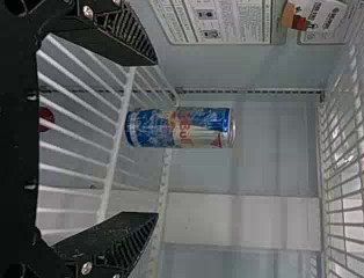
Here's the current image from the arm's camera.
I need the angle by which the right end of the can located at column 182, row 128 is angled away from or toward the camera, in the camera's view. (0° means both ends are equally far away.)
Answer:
18 degrees toward the camera
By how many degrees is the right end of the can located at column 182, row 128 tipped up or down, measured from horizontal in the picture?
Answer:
2 degrees down
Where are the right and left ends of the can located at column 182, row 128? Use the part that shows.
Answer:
column 234, row 130 and column 125, row 127
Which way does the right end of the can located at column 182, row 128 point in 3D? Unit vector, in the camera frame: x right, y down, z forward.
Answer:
x=0.95, y=0.03, z=-0.30
